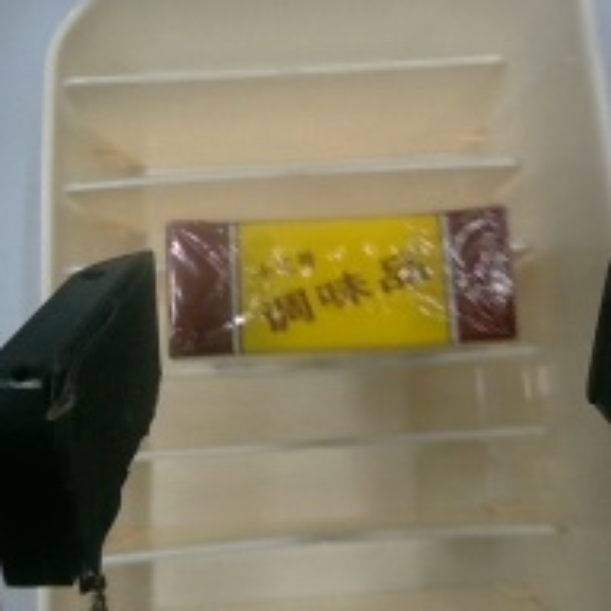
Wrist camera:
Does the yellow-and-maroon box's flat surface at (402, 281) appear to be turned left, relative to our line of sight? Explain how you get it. Normal (right, down, forward): (0.07, -0.05, -1.00)
Result: Nope.
